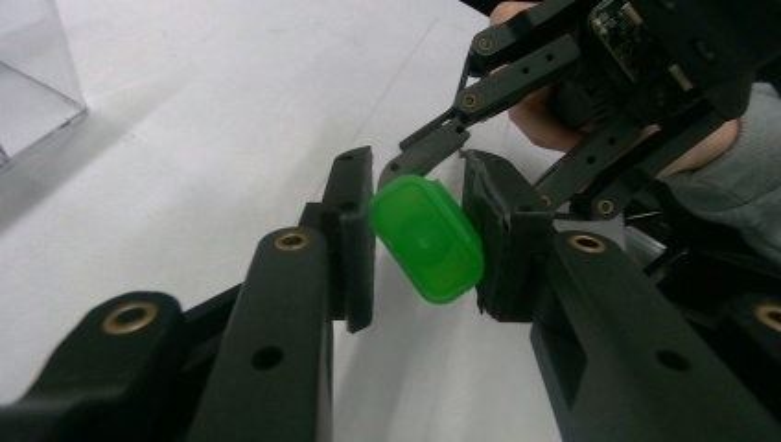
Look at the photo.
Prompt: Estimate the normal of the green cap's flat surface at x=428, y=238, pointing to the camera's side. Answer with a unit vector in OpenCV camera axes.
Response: (-0.12, 0.11, -0.99)

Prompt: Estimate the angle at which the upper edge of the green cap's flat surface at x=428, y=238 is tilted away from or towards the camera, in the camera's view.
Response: 9 deg towards the camera

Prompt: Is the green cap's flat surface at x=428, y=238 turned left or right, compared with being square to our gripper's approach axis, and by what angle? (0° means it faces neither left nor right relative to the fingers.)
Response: 7 deg left

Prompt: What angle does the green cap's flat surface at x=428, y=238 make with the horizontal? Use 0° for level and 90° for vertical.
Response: 49 deg

